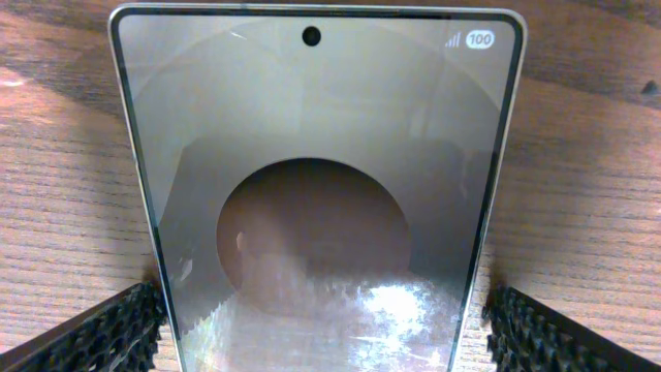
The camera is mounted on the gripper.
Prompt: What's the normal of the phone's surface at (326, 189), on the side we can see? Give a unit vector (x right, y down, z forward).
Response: x=-0.02, y=0.36, z=-0.93

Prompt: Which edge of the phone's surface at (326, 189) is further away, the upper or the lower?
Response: Lower.

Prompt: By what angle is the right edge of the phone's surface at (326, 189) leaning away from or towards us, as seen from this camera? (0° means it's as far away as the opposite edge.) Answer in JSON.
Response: {"direction": "towards", "degrees": 2}

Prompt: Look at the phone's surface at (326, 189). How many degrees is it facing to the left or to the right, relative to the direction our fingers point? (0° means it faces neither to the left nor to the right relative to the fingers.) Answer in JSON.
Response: {"direction": "none", "degrees": 0}

